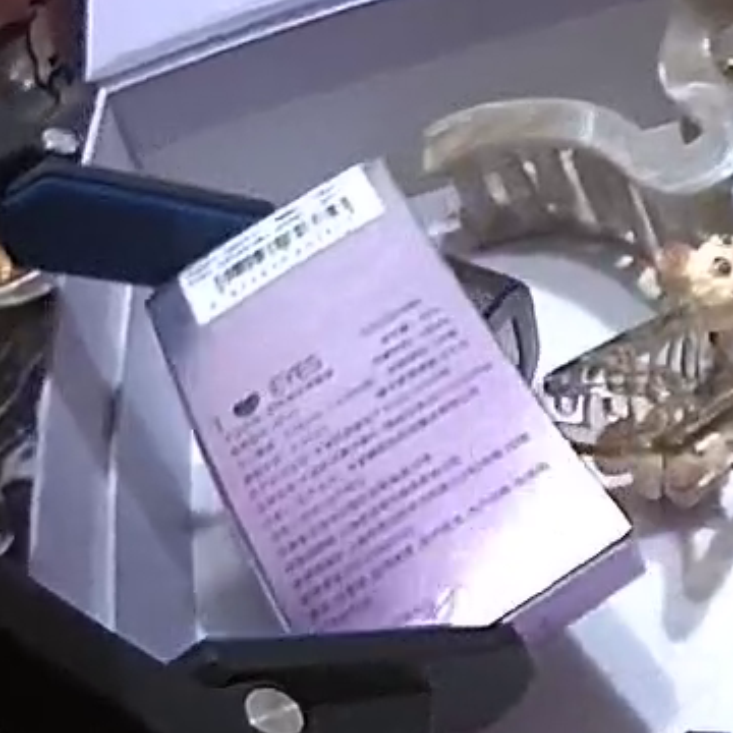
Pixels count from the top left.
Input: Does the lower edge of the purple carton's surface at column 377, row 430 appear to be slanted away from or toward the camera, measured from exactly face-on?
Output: Toward the camera.
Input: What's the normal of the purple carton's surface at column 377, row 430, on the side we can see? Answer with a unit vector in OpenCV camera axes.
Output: x=-0.21, y=-0.64, z=-0.74
